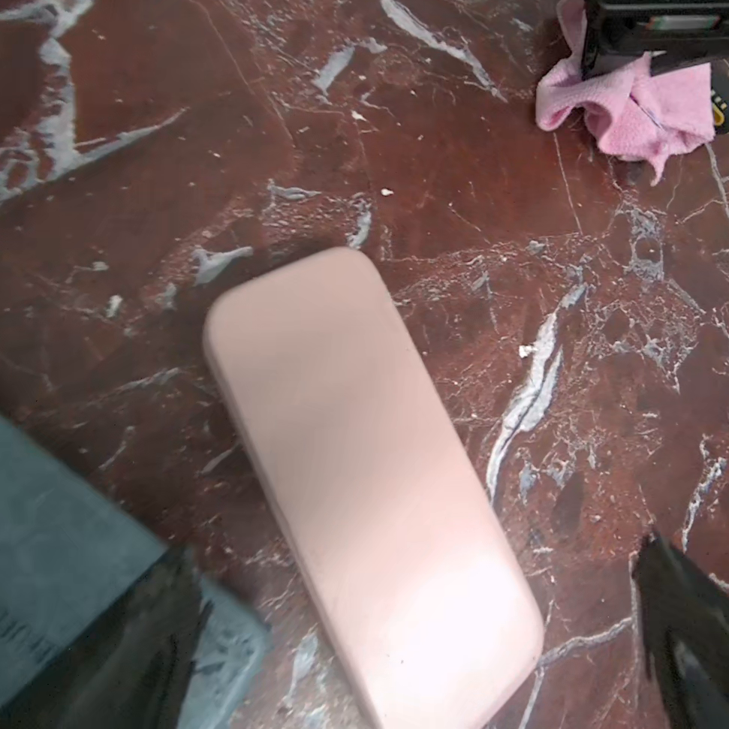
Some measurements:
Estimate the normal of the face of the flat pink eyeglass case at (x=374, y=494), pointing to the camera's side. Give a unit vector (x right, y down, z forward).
[0.29, -0.16, -0.94]
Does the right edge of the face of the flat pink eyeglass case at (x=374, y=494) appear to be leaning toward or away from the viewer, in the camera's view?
Away.
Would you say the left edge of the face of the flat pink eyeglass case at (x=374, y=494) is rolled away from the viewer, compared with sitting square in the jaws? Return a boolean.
False
